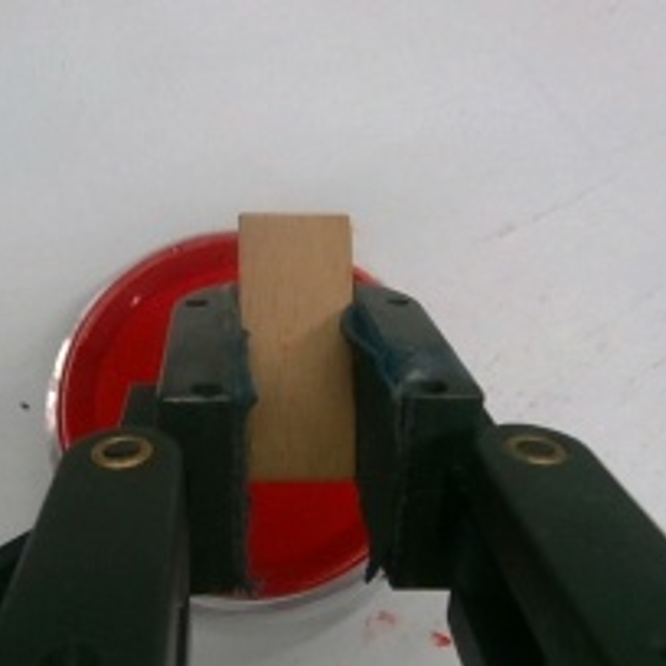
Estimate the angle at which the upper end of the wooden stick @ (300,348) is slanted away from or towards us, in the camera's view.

away from us by 1 degree

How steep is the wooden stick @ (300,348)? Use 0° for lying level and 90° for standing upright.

19 degrees

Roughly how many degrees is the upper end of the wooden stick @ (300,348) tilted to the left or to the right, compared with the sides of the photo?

to the left by 6 degrees

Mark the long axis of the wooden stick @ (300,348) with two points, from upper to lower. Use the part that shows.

(284,209) and (315,484)

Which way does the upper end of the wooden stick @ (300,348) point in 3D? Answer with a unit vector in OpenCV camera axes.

(-0.11, -0.99, 0.03)

